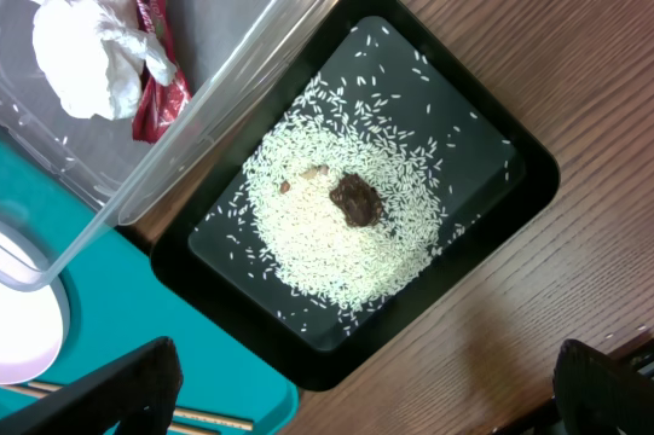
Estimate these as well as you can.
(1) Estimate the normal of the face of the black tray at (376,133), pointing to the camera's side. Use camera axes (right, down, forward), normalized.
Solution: [-0.18, 0.34, -0.92]
